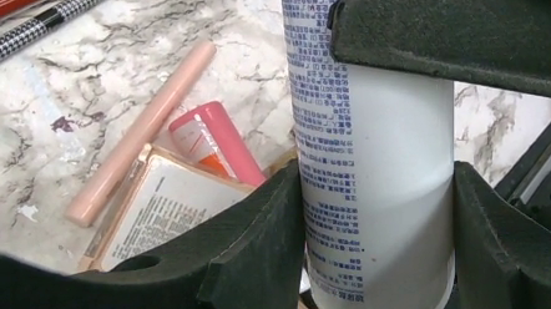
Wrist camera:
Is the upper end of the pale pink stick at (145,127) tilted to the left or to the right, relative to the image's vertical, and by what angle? 37 degrees right
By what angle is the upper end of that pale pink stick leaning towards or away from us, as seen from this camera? 25 degrees away
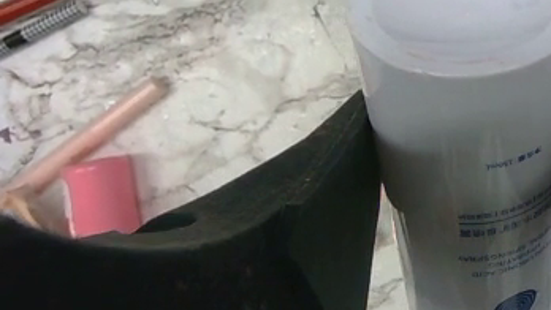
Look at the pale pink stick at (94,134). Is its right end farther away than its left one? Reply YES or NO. NO
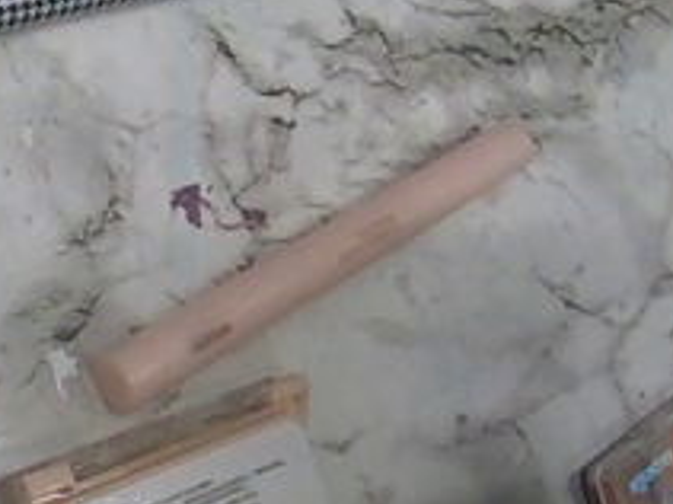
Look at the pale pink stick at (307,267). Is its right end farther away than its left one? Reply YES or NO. YES
